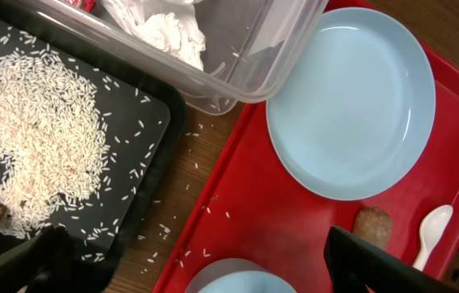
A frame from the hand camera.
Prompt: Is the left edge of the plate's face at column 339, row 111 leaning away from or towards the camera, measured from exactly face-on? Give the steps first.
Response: Normal (right, down, forward): [0.27, 0.09, -0.96]
Result: towards

